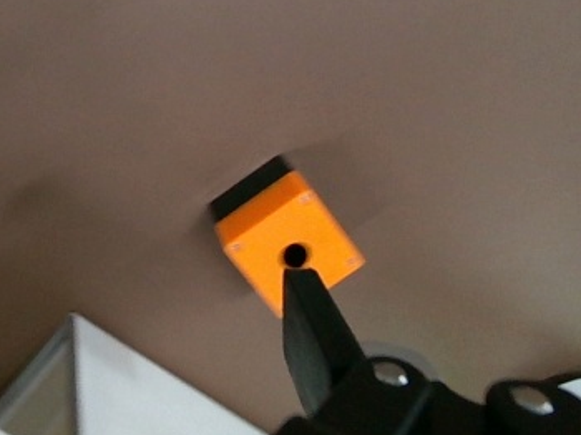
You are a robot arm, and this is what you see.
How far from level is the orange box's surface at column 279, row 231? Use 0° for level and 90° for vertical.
1°.
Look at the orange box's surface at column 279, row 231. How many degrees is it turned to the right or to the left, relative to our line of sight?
19° right.
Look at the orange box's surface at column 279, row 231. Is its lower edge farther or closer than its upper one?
Farther.
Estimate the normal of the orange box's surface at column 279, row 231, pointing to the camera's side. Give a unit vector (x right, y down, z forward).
x=0.30, y=0.46, z=-0.84
